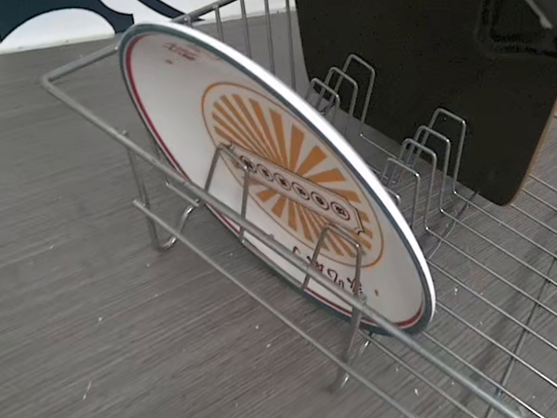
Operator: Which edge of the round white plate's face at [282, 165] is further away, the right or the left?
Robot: The left edge
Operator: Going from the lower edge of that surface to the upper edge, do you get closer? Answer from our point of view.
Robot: Yes
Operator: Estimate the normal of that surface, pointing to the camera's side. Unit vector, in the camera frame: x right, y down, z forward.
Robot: [-0.63, 0.70, -0.33]
